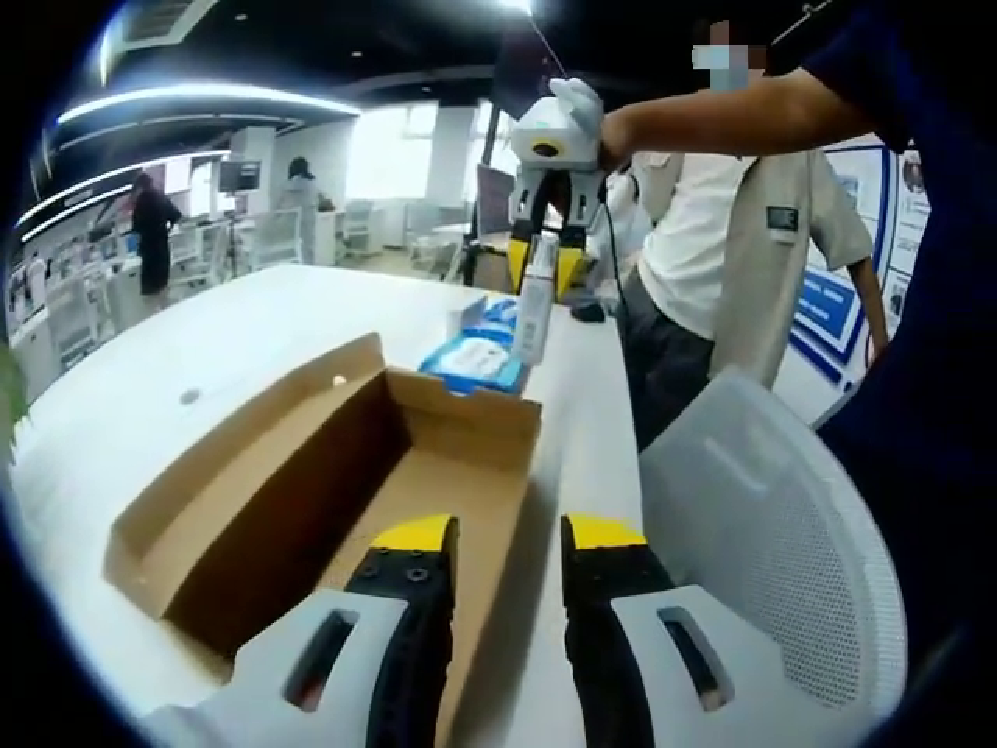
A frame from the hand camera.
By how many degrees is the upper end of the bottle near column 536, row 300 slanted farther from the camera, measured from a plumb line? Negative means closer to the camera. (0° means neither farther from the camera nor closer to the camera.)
17
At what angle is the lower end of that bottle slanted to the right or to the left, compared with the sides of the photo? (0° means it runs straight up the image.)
To the left by 9°
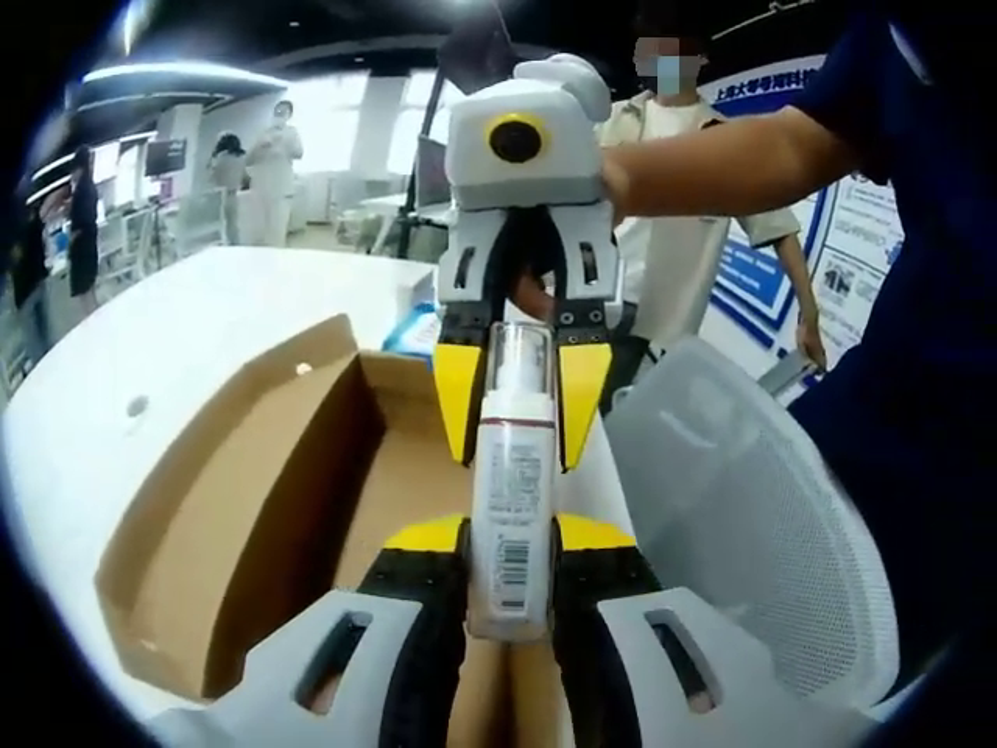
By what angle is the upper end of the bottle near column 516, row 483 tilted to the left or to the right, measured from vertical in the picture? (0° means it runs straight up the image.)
To the right by 3°
